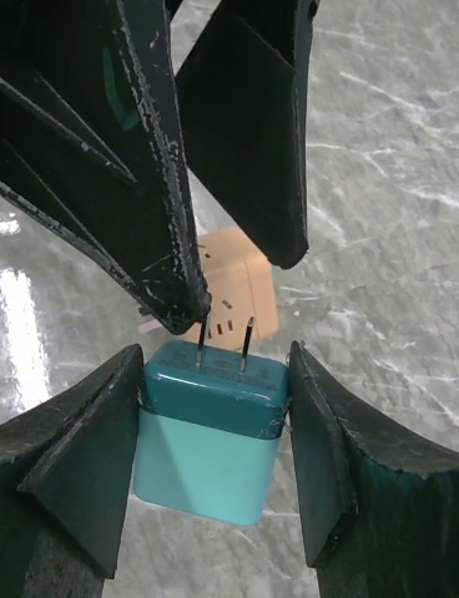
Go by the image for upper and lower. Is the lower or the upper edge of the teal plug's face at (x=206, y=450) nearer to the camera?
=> upper
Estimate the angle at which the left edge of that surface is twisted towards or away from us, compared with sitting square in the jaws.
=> away by 7°
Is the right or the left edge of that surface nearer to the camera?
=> right
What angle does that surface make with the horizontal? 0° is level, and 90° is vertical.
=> 39°
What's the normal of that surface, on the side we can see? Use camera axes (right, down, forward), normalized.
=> (-0.14, 0.32, -0.94)
